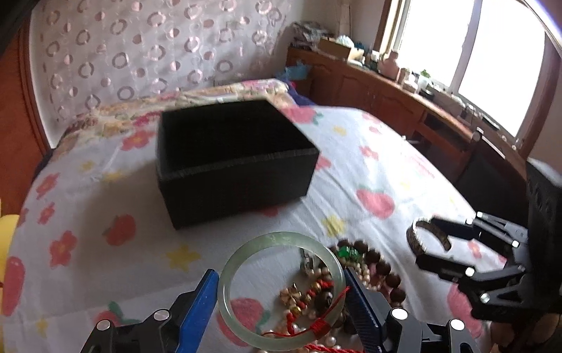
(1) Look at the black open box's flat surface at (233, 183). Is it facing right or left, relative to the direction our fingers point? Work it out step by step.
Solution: Normal (right, down, forward): x=0.41, y=0.62, z=-0.67
Fingers: x=-0.01, y=-0.08, z=1.00
Result: Right.
